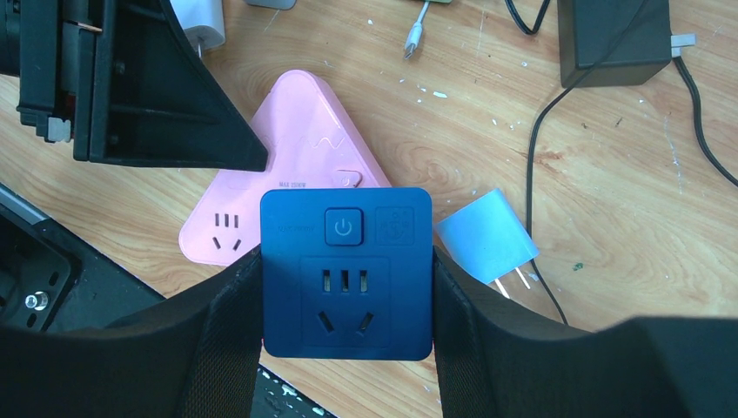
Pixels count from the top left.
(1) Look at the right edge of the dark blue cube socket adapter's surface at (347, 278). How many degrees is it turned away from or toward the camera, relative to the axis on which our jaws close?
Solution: toward by 4 degrees
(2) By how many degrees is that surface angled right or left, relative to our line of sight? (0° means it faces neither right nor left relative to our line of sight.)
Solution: left by 7 degrees
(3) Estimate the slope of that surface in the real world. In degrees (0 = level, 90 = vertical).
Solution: 7 degrees
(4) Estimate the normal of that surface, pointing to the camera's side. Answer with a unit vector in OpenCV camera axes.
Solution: (-0.06, -0.03, -1.00)
